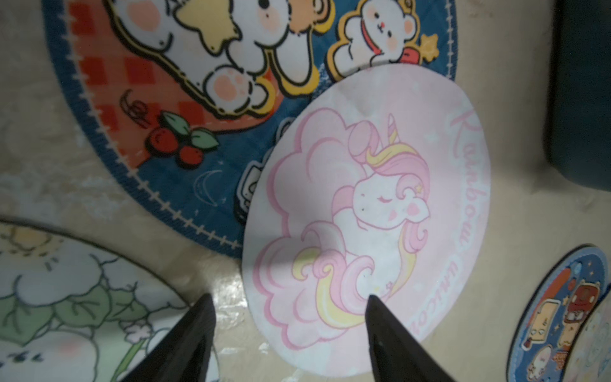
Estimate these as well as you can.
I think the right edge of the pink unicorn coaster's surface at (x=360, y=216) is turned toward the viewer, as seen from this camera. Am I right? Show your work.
Normal (right, down, forward): [0.37, 0.23, -0.90]
Result: no
